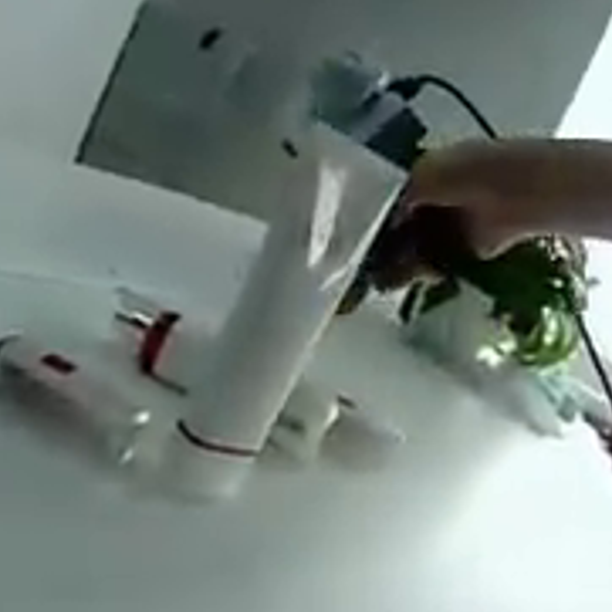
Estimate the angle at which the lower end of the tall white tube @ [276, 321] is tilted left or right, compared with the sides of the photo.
Left by 25 degrees
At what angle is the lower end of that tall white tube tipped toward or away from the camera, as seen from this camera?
Away from the camera by 13 degrees
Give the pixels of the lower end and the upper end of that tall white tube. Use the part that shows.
[190, 500] and [359, 144]
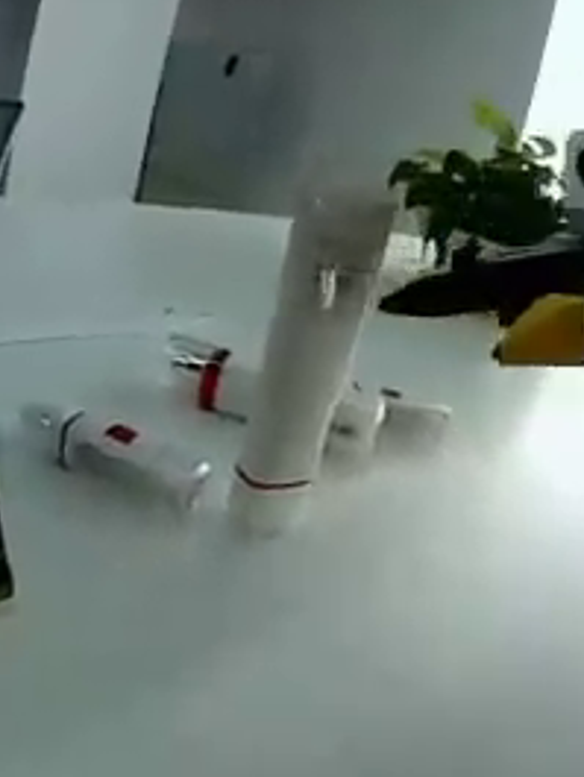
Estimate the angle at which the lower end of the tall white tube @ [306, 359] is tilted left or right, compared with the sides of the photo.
Left by 14 degrees
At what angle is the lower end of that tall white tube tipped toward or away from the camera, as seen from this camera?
Away from the camera by 21 degrees
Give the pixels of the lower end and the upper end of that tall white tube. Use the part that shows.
[261, 533] and [347, 185]
